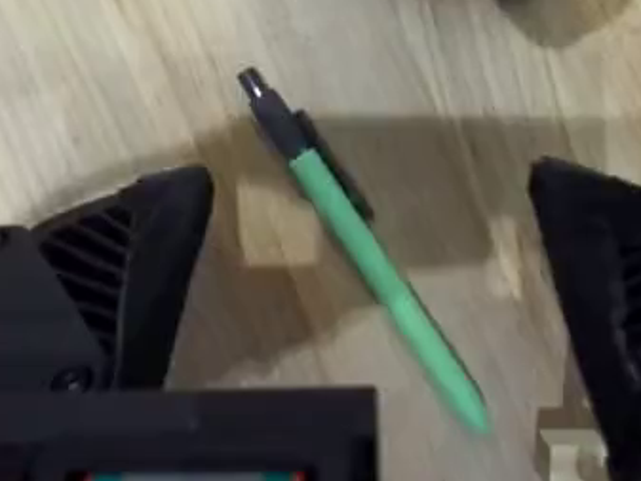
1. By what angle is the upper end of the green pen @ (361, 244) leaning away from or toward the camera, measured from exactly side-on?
Toward the camera by 11°
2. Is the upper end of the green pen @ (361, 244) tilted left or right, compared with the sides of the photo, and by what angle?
Left by 34°
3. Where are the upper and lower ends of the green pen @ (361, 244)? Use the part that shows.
(244, 70) and (487, 432)
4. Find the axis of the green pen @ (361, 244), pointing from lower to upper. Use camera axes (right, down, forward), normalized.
(-0.56, -0.82, -0.14)
